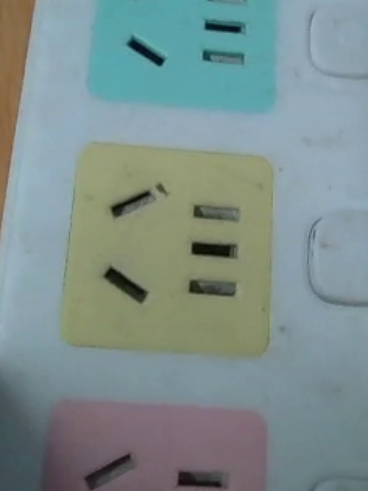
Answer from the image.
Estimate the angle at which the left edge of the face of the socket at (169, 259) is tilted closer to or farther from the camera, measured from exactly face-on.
closer to the camera by 4 degrees
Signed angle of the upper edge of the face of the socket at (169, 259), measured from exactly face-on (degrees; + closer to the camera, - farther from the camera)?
-7
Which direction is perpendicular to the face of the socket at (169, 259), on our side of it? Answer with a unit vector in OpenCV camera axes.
(0.09, -0.15, -0.98)
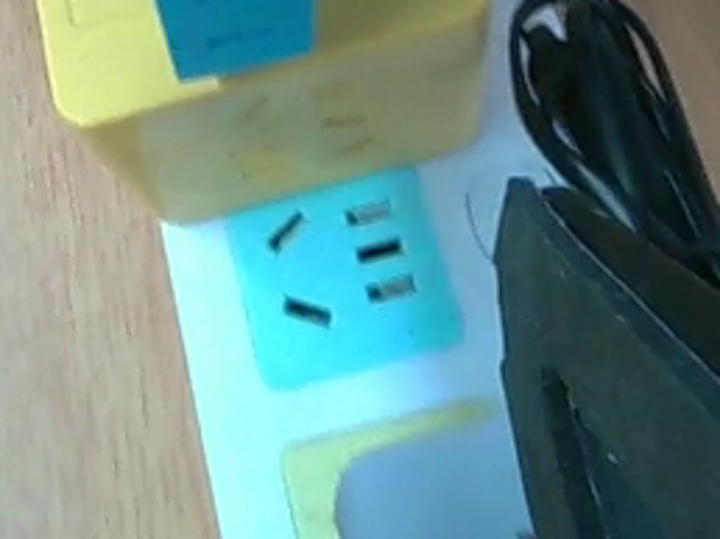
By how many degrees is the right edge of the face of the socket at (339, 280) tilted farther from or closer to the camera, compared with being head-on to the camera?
closer to the camera by 4 degrees
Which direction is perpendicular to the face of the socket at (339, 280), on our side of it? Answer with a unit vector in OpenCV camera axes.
(-0.04, -0.14, -0.99)
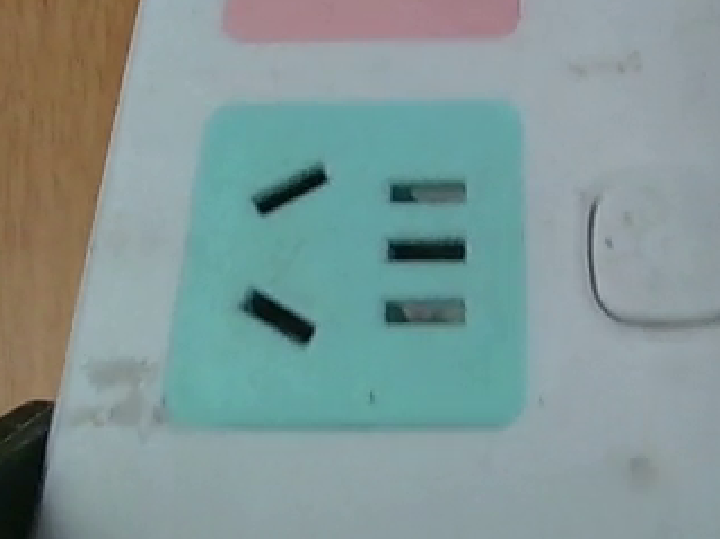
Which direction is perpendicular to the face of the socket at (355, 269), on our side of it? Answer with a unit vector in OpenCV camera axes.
(-0.16, -0.30, -0.94)
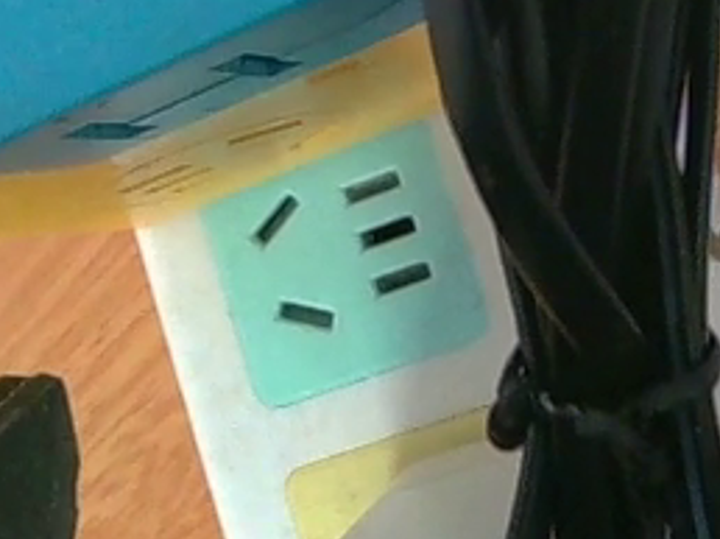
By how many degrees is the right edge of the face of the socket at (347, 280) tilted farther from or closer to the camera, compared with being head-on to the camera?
closer to the camera by 17 degrees
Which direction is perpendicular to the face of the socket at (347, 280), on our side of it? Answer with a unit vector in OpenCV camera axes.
(-0.28, 0.07, -0.96)
